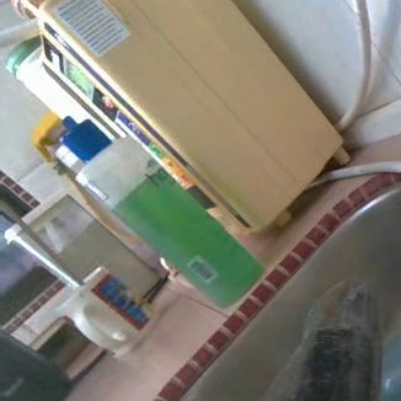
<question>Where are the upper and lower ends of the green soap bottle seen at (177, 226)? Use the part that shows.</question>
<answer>(101, 150) and (244, 293)</answer>
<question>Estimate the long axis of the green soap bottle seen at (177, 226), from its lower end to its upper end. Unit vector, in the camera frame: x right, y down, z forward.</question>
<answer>x=-0.66, y=-0.75, z=-0.07</answer>
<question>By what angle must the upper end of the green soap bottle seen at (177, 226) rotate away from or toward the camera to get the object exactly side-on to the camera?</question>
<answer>Turn it 5° away from the camera</answer>
